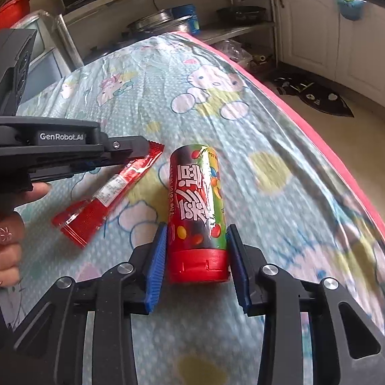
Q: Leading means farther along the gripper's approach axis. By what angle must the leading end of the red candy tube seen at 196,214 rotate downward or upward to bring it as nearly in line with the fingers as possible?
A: turn it 43° down
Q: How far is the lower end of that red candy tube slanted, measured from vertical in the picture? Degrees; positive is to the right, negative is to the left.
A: 1
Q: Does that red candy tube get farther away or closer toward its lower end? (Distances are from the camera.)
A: closer
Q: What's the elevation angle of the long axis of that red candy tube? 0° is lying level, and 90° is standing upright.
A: 3°
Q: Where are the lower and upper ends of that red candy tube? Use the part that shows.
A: 197,284 and 194,144
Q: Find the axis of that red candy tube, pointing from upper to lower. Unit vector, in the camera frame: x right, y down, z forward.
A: [0.01, 0.88, -0.48]
